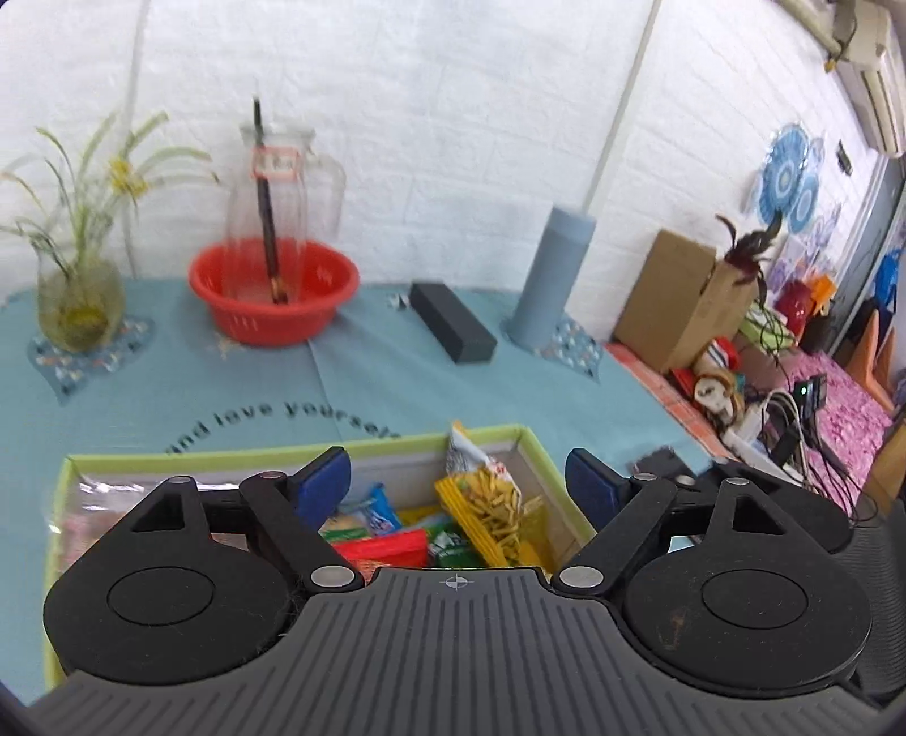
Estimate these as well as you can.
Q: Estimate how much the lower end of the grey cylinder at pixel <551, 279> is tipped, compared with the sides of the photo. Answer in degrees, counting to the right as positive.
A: -21
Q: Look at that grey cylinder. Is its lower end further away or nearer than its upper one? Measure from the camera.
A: further away
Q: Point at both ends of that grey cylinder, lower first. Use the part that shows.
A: <524, 348> and <577, 210>
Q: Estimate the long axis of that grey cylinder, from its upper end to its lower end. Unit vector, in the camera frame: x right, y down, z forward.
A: (-0.25, 0.80, 0.55)
